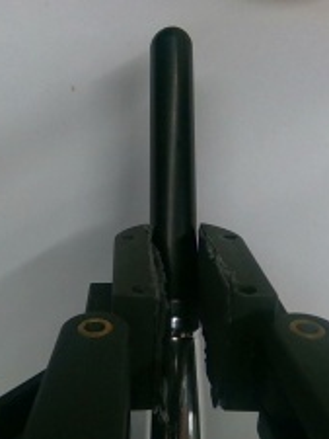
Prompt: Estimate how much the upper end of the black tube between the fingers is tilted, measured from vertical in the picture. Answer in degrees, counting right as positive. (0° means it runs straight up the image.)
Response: -2

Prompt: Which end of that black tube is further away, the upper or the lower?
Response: upper

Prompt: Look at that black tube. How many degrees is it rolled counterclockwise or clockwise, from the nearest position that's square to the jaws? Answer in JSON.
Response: {"direction": "counterclockwise", "degrees": 2}

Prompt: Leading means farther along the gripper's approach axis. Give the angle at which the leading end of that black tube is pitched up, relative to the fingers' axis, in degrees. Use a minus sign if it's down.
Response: 67

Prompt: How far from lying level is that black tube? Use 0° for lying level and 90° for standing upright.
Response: 5 degrees

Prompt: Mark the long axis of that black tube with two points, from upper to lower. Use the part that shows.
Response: (168, 28) and (180, 325)

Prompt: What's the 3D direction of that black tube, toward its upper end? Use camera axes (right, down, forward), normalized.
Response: [-0.04, -0.99, 0.13]

